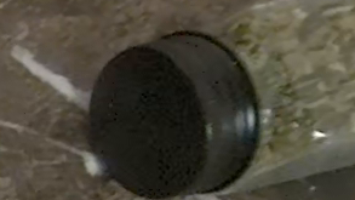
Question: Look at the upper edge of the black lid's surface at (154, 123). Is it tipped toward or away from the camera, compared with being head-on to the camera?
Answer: toward

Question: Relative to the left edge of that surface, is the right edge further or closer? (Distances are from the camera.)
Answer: closer

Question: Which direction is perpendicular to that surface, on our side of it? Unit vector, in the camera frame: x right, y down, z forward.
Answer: [-0.75, 0.19, -0.63]

